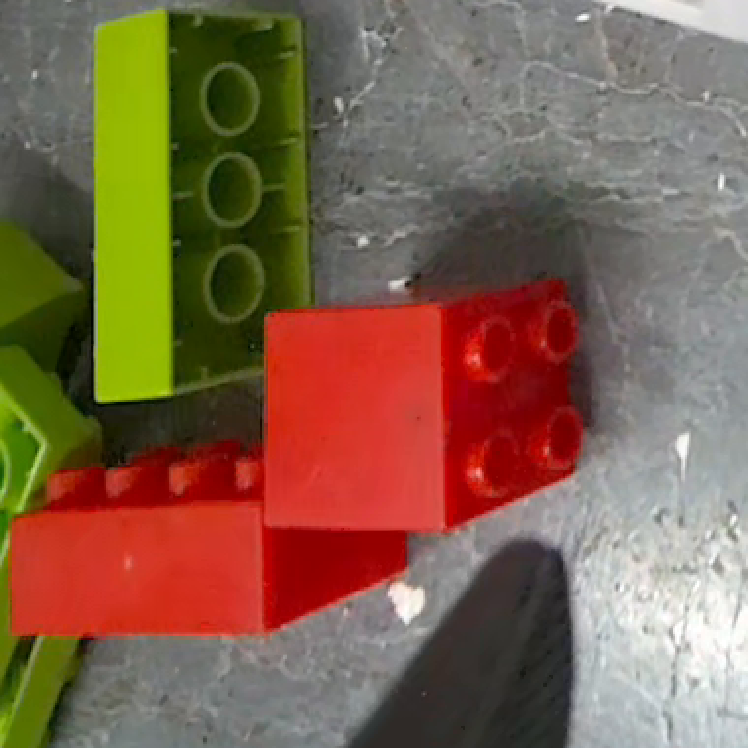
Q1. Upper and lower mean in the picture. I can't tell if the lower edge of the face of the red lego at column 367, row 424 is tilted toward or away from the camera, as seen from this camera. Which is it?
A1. Away

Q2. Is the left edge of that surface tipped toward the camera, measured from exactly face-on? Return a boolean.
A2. False

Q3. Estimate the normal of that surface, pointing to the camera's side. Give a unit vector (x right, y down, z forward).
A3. x=-0.71, y=0.13, z=-0.70

